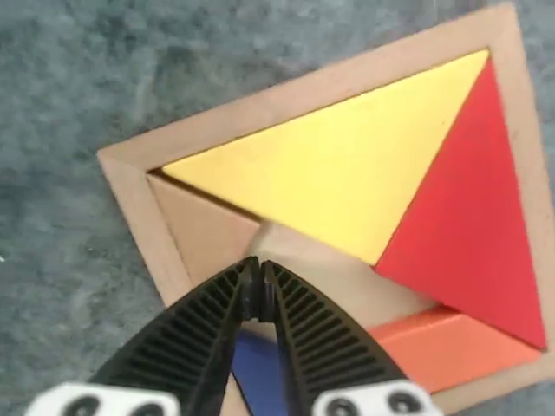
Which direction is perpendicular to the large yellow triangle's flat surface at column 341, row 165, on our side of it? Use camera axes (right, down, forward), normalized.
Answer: [0.05, 0.25, -0.97]
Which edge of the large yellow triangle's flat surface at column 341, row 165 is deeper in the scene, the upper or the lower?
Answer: the lower edge
